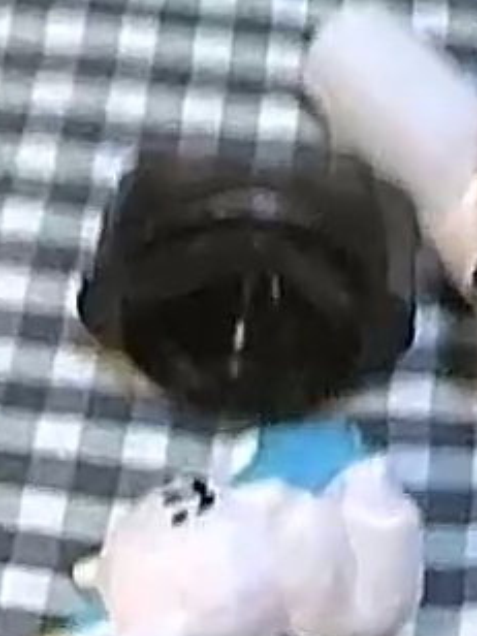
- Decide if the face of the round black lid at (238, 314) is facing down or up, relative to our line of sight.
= down
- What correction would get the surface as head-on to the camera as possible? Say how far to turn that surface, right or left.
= turn it right by 2°
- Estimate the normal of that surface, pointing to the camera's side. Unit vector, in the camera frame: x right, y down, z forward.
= (-0.03, 0.57, -0.82)
